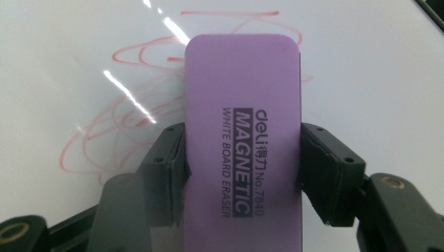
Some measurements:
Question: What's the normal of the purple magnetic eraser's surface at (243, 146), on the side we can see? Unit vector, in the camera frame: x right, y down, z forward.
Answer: (-0.01, 0.02, -1.00)

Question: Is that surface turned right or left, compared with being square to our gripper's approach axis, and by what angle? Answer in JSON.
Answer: {"direction": "left", "degrees": 1}

